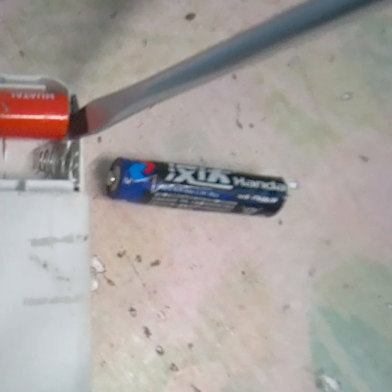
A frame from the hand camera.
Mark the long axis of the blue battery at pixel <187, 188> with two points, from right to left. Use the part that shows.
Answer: <285, 200> and <105, 178>
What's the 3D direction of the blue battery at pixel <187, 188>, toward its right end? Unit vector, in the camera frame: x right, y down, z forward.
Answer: (0.85, 0.15, 0.50)
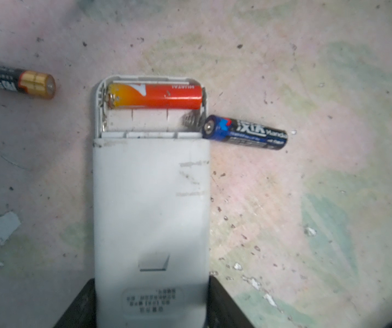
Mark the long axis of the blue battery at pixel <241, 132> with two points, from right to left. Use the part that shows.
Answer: <287, 142> and <202, 124>
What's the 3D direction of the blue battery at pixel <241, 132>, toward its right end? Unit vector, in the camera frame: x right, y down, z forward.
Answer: (0.93, 0.16, 0.34)
